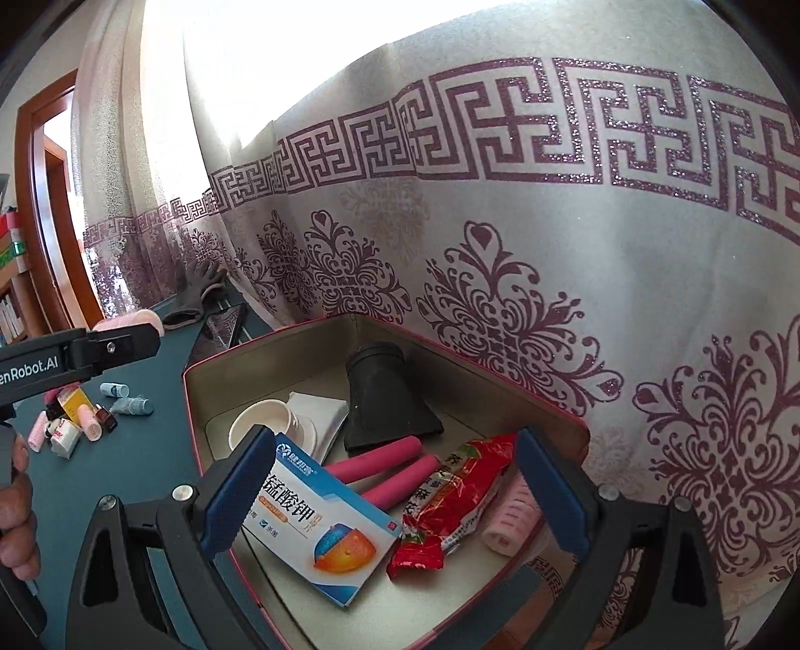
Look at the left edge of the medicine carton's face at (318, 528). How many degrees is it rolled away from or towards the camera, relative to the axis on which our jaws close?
Towards by 10°.

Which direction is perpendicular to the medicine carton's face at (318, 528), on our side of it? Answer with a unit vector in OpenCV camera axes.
x=0.19, y=-0.71, z=-0.68

